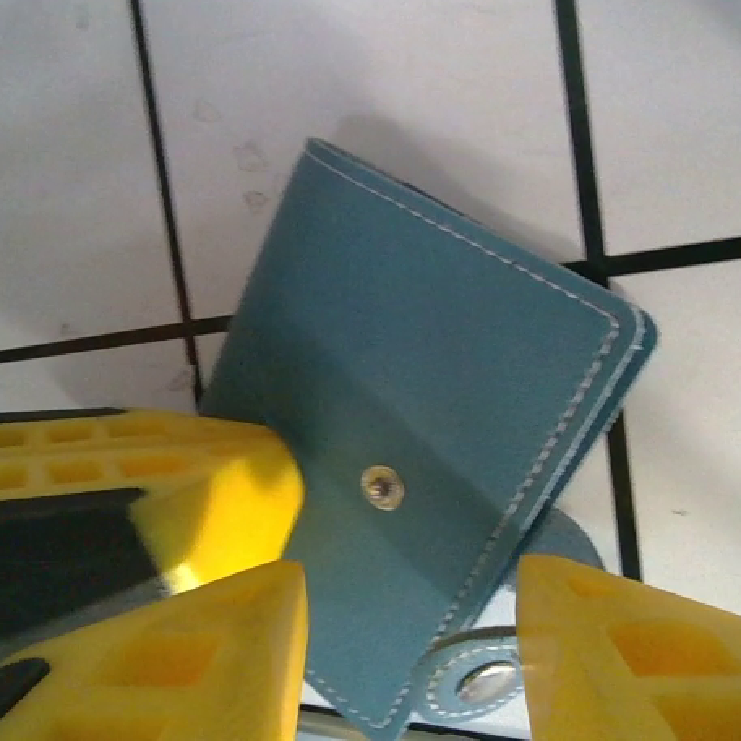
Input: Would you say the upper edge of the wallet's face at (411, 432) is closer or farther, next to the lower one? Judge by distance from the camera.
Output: closer
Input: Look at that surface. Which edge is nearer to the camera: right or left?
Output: the right edge
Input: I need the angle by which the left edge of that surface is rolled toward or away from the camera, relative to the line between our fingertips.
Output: away from the camera by 27 degrees
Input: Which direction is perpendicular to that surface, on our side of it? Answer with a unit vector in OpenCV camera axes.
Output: [-0.50, 0.17, -0.85]
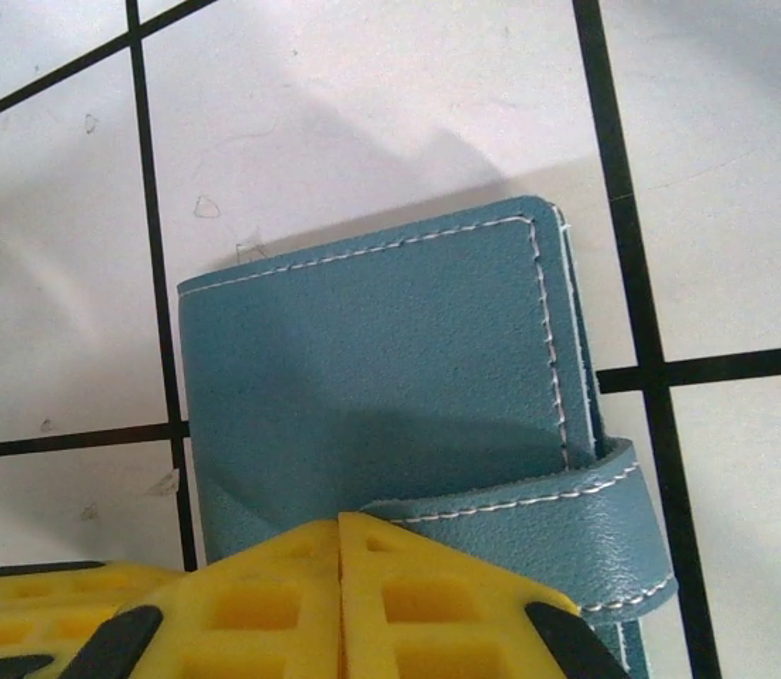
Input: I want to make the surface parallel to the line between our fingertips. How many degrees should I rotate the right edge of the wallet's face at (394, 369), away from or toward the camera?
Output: turn it away from the camera by 25 degrees
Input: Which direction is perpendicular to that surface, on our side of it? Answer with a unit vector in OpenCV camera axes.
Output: [-0.33, -0.03, -0.94]
